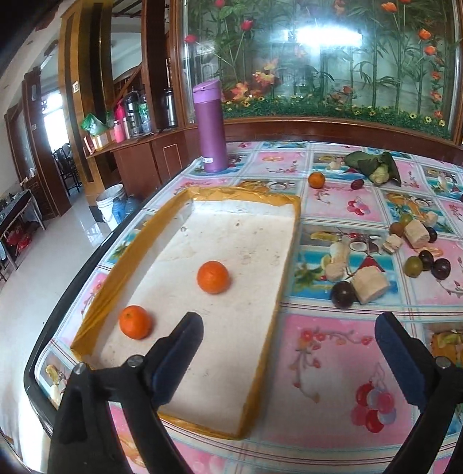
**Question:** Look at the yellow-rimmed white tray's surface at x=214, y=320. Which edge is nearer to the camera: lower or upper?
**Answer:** lower

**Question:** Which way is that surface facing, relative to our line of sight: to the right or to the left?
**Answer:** left

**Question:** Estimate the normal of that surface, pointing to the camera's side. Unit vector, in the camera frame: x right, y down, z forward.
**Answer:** [-0.17, -0.77, -0.62]

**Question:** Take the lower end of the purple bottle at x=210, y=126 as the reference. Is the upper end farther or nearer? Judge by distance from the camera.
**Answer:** nearer

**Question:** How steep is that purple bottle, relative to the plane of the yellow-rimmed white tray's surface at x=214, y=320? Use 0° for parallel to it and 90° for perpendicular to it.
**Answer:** 89°

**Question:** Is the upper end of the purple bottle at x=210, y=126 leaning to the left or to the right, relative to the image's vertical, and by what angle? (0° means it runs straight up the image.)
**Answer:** 8° left

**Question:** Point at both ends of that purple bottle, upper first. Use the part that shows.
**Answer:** x=205, y=80 and x=217, y=172

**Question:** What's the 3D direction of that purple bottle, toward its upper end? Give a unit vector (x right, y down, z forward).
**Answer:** [-0.18, -0.77, -0.61]

